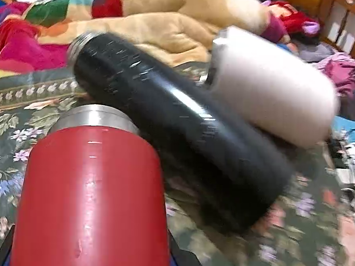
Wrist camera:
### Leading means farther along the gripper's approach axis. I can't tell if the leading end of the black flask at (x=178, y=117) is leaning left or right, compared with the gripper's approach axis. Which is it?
left

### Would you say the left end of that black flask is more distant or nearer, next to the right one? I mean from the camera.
more distant

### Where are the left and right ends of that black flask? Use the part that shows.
(x=74, y=40) and (x=270, y=207)

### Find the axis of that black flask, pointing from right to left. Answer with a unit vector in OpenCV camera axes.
[-0.72, -0.63, 0.28]

